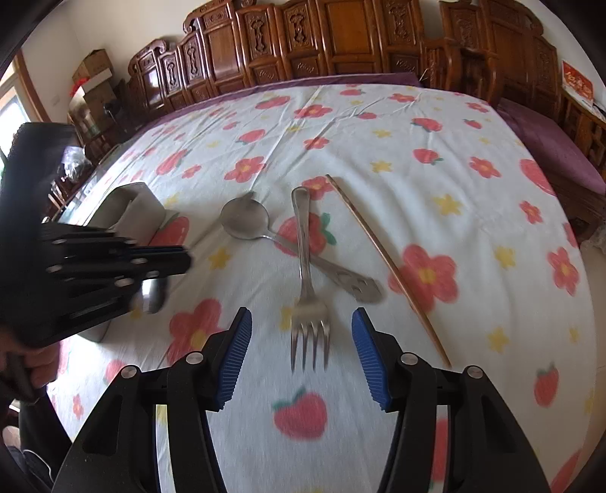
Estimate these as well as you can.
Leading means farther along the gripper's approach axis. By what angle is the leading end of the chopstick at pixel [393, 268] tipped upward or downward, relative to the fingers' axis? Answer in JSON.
{"direction": "up", "degrees": 38}

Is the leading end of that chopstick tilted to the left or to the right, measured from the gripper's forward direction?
Left.

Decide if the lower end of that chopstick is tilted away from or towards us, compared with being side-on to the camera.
Towards.

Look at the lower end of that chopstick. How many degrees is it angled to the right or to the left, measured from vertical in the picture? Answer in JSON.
{"direction": "right", "degrees": 32}

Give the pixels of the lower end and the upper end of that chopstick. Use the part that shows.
[449, 368] and [326, 174]

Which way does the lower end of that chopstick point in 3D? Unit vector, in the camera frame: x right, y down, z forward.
[0.33, 0.73, -0.60]

